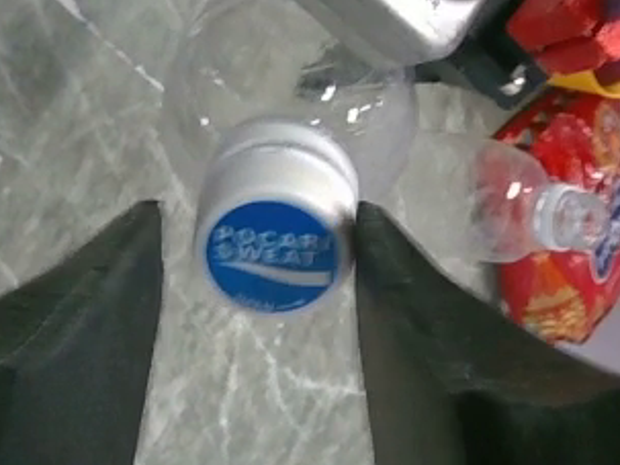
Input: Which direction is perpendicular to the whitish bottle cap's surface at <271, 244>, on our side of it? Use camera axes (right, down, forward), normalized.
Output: [-0.08, 0.50, -0.86]
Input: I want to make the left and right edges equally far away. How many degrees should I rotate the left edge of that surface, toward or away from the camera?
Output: turn it 8° toward the camera
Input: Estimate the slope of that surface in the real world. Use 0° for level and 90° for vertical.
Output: 49°
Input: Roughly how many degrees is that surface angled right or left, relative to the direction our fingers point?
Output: 7° left
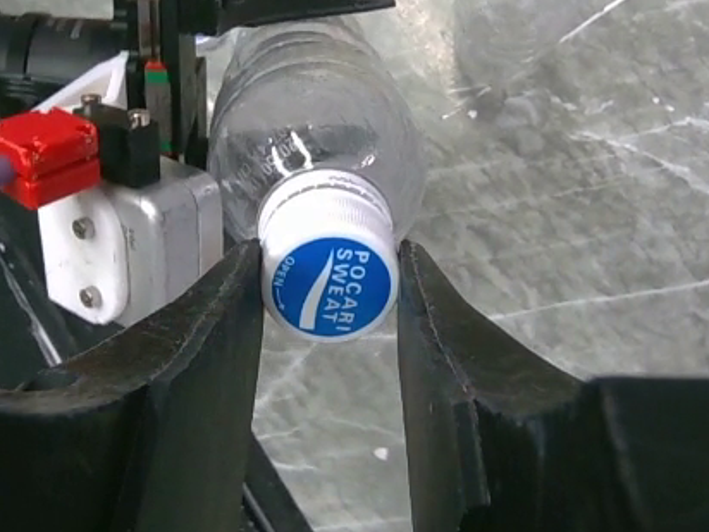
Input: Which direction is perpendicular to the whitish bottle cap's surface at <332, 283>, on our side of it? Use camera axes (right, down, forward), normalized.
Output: [0.05, 0.51, -0.86]
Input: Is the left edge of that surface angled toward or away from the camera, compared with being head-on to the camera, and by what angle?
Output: 2° toward the camera
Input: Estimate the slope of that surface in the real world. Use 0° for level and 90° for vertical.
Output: 27°
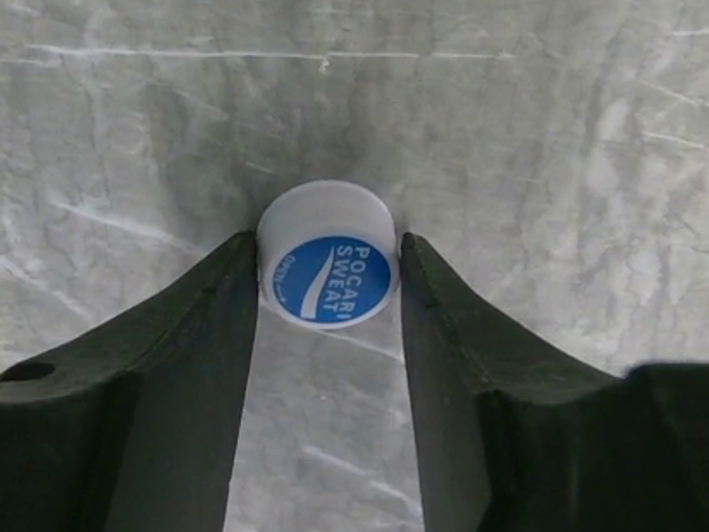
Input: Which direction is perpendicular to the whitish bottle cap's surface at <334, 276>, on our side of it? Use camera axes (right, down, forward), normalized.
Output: [0.12, 0.61, -0.78]
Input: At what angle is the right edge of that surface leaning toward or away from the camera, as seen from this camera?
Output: 7° away from the camera
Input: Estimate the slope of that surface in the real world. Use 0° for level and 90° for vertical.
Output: 4°
